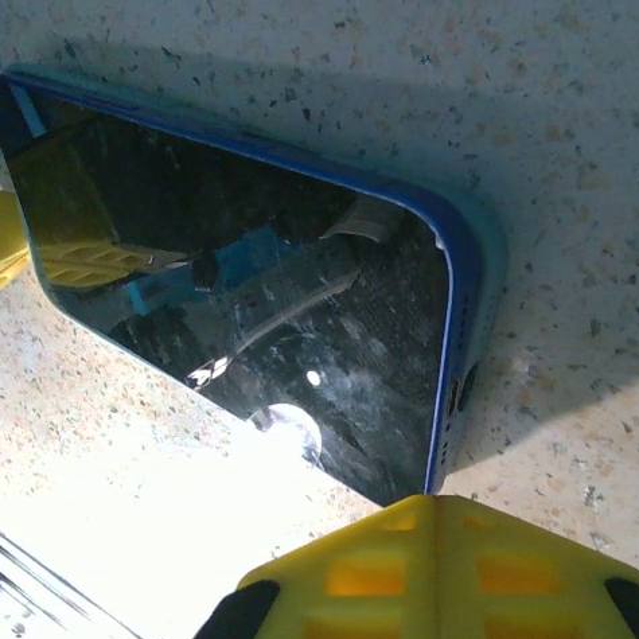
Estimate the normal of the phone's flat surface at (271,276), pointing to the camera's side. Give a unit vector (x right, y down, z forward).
(-0.65, 0.34, -0.68)
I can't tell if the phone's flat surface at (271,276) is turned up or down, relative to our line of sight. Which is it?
Down.
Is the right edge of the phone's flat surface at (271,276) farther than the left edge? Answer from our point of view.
No.
